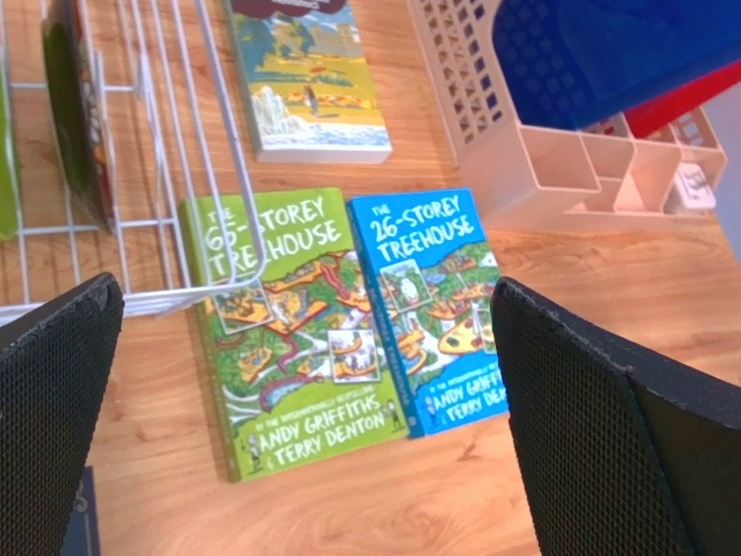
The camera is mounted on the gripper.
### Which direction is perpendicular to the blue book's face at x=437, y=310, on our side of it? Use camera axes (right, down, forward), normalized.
[0.49, -0.33, -0.80]

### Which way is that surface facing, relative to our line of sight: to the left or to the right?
to the right

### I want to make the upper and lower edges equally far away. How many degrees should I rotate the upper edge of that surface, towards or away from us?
turn it 21° towards us

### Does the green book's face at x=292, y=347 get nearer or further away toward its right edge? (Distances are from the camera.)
further away

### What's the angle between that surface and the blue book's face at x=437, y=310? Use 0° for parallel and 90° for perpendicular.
1°

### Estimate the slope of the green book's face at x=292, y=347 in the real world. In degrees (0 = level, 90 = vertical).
1°

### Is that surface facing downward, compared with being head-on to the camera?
no

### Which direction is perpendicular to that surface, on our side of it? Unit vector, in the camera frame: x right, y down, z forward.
[0.49, -0.32, -0.81]

